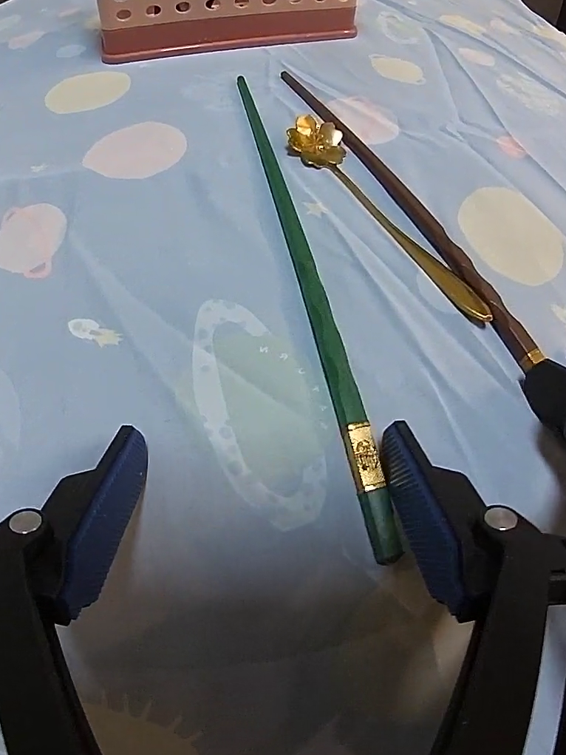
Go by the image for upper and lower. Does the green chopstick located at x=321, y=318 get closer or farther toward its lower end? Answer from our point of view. closer
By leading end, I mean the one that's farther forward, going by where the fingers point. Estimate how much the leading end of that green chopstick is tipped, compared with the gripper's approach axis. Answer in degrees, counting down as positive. -40
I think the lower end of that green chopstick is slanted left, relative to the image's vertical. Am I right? no
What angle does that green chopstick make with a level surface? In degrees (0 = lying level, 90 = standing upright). 0°
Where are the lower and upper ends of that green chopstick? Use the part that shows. x=392, y=563 and x=238, y=76
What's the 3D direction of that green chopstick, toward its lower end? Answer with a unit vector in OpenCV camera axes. x=0.21, y=0.88, z=-0.42
